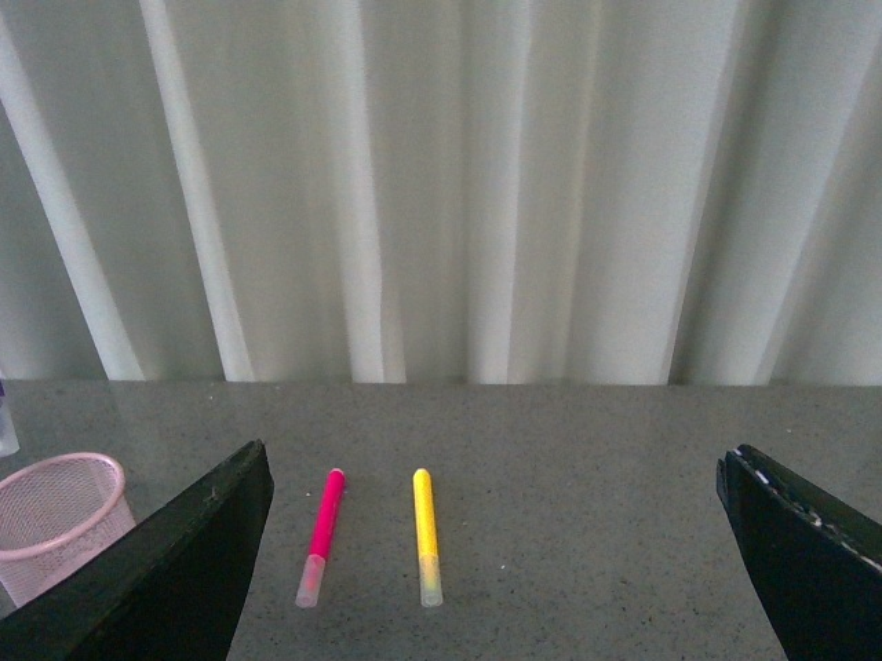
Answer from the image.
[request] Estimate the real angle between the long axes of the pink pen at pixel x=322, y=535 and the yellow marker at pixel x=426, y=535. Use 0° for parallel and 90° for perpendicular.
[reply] 6 degrees
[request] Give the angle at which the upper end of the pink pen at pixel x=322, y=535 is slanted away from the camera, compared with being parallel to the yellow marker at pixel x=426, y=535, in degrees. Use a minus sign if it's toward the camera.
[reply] 1
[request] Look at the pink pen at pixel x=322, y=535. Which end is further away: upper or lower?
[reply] the upper end
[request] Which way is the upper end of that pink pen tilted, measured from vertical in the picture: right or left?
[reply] right
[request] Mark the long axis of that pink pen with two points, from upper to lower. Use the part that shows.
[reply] x=338, y=469 and x=304, y=607
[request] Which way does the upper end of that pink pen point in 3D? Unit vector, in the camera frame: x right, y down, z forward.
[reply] (0.01, -0.48, 0.88)
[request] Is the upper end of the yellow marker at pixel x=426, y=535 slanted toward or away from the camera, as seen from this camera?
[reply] away from the camera
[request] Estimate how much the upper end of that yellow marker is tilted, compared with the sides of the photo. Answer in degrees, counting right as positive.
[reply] -5
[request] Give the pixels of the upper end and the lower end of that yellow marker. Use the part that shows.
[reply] x=421, y=468 and x=432, y=606
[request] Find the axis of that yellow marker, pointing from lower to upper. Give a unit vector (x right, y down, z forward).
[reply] (-0.09, -0.50, 0.86)
